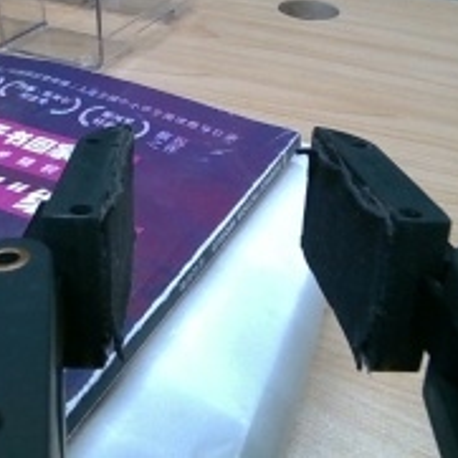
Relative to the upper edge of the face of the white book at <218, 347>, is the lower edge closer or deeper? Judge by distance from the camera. Closer
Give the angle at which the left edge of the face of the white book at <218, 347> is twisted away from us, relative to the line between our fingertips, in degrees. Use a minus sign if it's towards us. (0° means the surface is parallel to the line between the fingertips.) -1
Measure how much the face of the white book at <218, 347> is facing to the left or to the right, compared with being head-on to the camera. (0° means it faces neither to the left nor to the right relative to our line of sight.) 6 degrees right
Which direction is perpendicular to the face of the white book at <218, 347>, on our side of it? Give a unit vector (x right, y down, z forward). x=0.09, y=-0.72, z=-0.69
